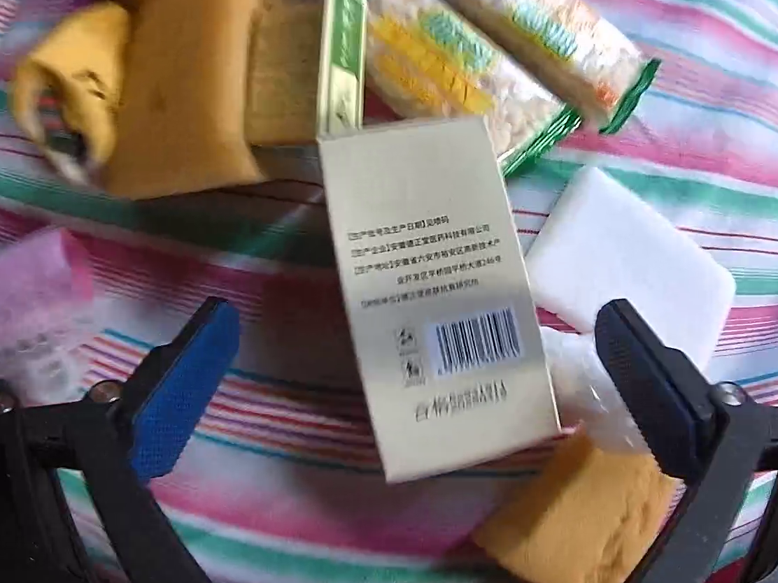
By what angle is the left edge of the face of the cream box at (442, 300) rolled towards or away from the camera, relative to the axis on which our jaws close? Towards by 6°.
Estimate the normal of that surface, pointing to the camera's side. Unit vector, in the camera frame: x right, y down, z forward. x=0.04, y=-0.02, z=-1.00
